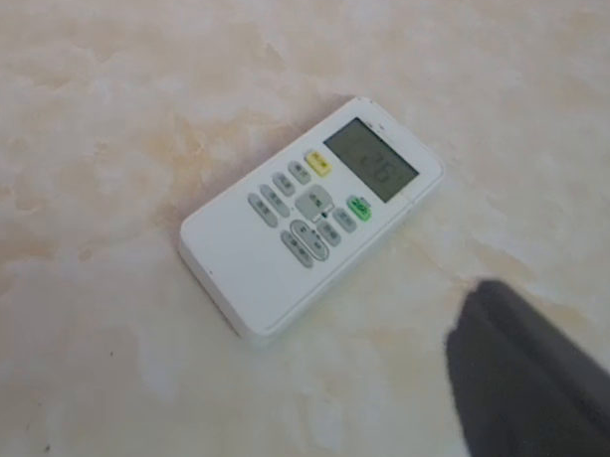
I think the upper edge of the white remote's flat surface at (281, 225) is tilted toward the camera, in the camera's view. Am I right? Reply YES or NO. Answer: NO
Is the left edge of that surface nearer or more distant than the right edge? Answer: nearer
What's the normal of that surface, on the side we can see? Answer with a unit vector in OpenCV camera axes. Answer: (0.26, -0.49, -0.83)
